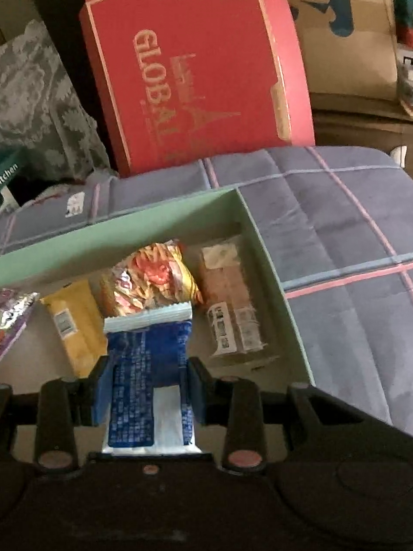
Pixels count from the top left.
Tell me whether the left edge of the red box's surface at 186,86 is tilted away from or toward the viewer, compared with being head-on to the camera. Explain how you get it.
Normal (right, down, forward): x=-0.14, y=0.52, z=-0.84
Result: away
